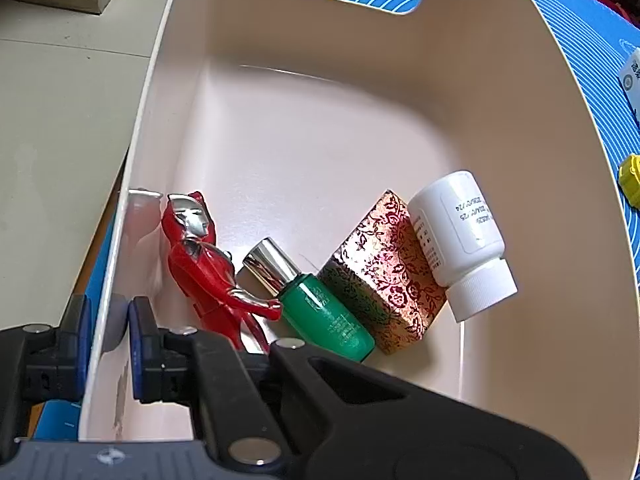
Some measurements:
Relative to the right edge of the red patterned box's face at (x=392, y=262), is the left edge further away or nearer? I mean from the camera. Nearer.
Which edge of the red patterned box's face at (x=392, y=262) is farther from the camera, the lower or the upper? The upper edge.
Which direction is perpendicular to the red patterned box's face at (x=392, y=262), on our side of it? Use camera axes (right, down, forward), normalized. x=0.30, y=-0.38, z=-0.88
